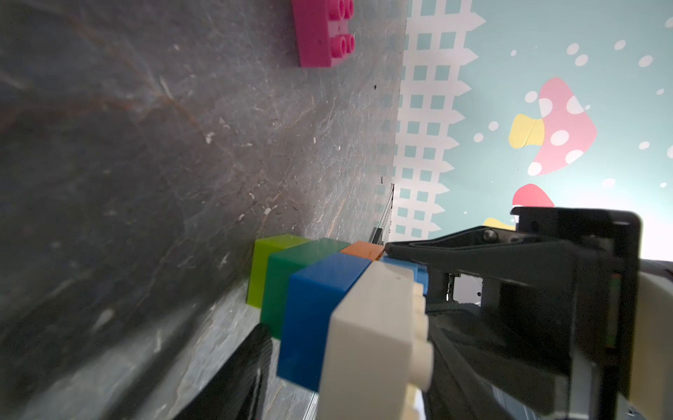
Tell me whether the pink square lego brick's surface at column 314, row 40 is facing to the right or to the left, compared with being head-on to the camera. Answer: to the left
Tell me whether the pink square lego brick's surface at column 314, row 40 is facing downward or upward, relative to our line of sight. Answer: downward
